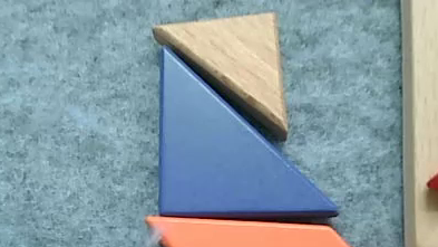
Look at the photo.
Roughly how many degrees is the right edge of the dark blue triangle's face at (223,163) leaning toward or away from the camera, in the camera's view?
3° toward.
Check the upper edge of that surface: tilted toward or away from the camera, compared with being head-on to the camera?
Away.
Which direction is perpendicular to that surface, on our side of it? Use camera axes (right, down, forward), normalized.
(-0.06, -0.38, -0.92)
